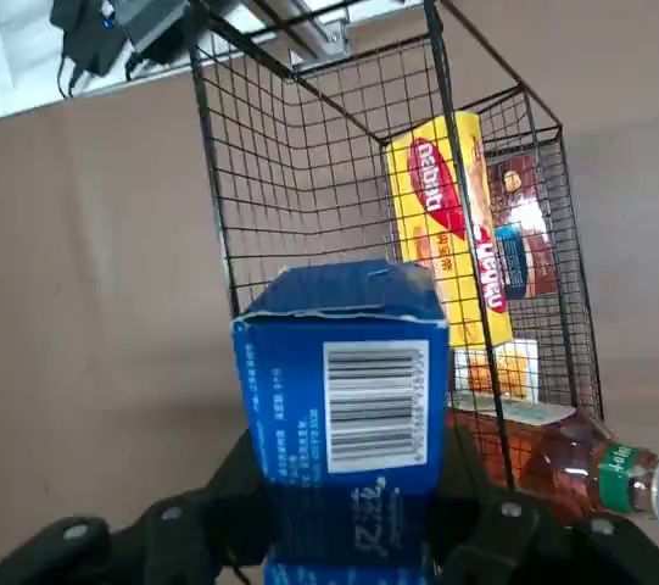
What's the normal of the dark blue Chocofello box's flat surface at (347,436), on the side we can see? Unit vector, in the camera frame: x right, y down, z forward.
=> x=-0.08, y=0.29, z=-0.95
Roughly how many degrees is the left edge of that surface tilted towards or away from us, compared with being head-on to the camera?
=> away from us by 3°
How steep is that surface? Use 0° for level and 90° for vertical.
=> 21°
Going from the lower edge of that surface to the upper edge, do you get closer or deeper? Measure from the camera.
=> closer
